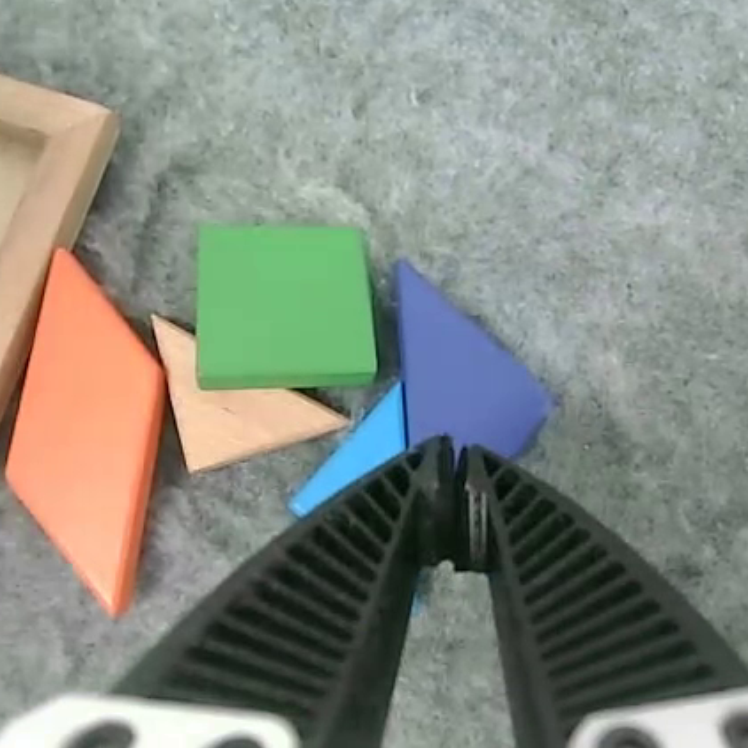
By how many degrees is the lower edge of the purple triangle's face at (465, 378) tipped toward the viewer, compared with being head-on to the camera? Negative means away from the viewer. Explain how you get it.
Normal (right, down, forward): (0.03, -0.22, -0.98)
Result: 12
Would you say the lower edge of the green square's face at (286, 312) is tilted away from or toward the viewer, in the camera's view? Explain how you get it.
Normal (right, down, forward): (0.06, -0.32, -0.95)
Result: toward
